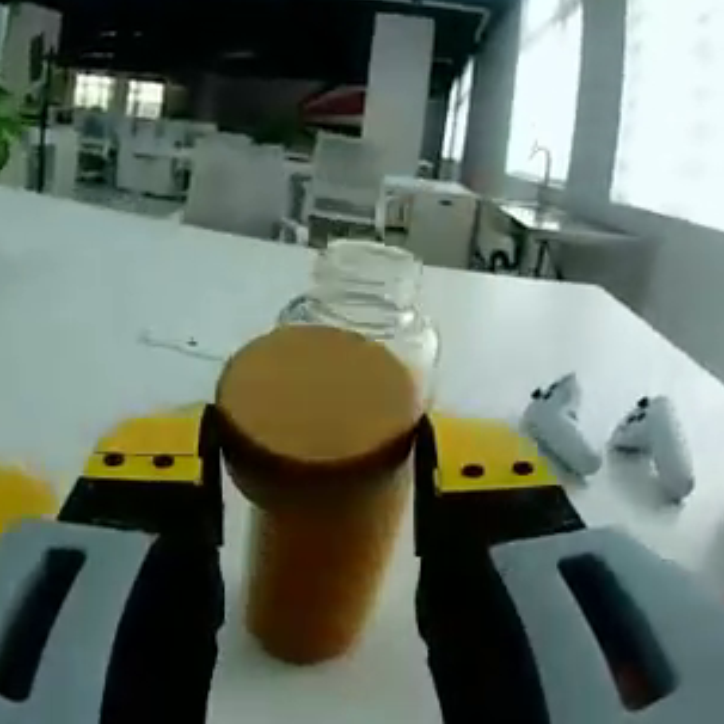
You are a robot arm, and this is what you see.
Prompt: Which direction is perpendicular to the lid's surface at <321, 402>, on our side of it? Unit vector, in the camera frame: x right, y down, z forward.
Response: [0.09, -0.57, -0.82]

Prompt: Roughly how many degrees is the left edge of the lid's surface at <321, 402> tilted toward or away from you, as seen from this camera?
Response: Toward me by 2 degrees

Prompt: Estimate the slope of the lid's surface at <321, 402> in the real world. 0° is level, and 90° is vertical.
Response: 30 degrees

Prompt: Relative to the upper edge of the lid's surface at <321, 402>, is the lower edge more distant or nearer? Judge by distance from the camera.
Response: Nearer

